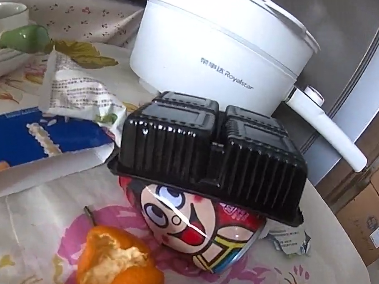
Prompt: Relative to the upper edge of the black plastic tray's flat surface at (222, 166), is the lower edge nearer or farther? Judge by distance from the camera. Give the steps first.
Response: Normal (right, down, forward): x=-0.12, y=0.18, z=-0.98
Result: farther

